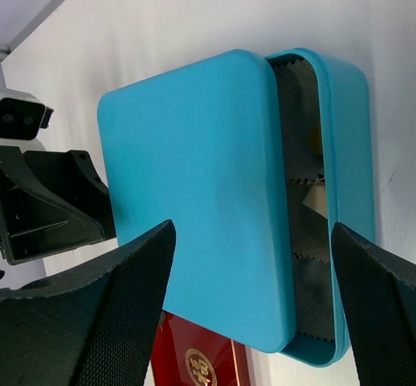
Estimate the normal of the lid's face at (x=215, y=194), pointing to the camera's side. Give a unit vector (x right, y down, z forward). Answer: [-0.72, 0.17, -0.67]
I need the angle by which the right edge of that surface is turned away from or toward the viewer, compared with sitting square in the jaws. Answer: 37° toward the viewer.
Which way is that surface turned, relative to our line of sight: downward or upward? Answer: Downward.
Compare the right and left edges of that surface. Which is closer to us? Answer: The right edge.
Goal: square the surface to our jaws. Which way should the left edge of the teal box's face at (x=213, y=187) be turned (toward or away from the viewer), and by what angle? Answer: Turn it 37° toward the viewer.
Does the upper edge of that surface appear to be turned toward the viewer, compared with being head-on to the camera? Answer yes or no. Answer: Yes.
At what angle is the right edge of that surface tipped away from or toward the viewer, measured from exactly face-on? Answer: 46° toward the viewer.
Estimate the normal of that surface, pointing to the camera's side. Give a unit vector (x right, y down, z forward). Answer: [-0.72, 0.17, -0.68]
